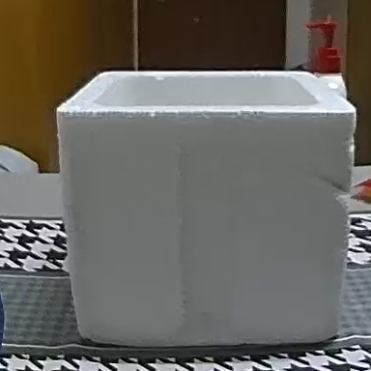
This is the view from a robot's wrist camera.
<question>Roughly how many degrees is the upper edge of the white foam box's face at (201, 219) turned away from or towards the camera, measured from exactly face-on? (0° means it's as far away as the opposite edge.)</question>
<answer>towards by 22°</answer>
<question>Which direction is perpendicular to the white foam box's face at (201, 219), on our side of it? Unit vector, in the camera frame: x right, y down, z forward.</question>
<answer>x=-0.01, y=0.31, z=-0.95</answer>
